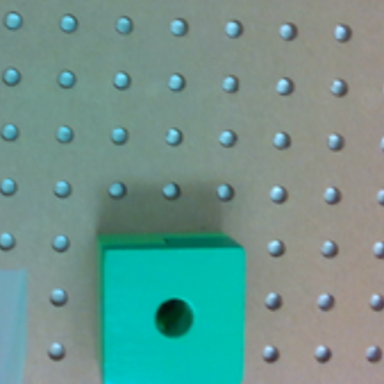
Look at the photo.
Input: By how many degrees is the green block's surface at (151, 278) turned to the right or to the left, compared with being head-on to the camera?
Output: 12° right
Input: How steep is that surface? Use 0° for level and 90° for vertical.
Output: 0°
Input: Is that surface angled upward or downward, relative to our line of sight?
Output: Down
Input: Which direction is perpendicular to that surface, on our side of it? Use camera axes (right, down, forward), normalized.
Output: [0.25, 0.17, -0.95]
